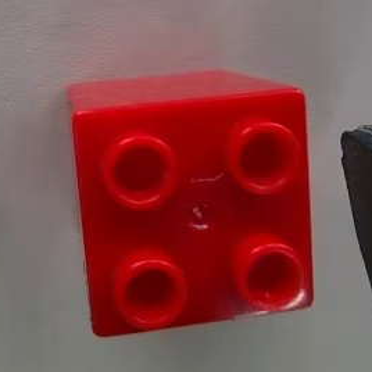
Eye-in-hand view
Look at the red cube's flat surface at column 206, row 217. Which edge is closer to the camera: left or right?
Left
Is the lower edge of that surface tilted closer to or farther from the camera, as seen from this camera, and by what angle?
Farther by 17 degrees
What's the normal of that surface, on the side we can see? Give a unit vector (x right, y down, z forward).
[0.25, 0.23, -0.94]
